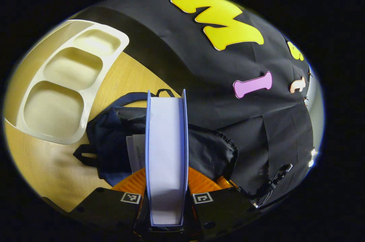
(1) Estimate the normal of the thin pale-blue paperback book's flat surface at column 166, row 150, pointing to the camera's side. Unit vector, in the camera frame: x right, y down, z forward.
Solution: [0.17, -0.24, -0.95]
